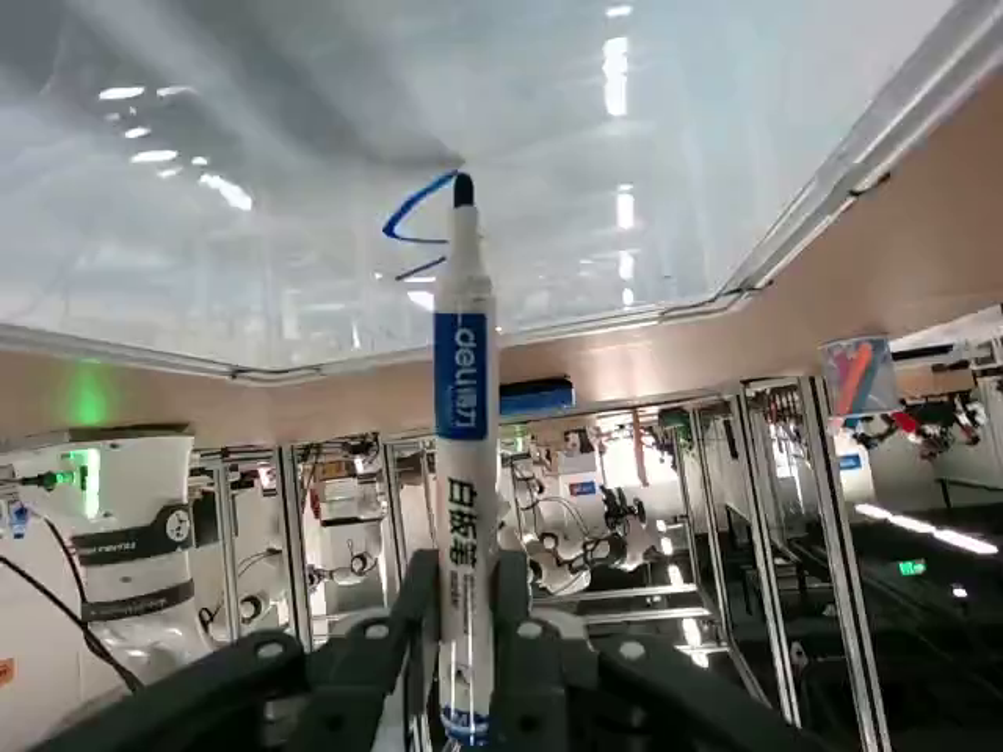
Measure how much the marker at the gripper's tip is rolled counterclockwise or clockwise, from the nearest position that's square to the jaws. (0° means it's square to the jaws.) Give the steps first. Ends: lower (468, 745); upper (462, 173)
Axis, upper to lower (right, down, forward): x=0.00, y=0.99, z=0.15
Fingers: x=0.02, y=-0.11, z=0.99
Result: 0 degrees.
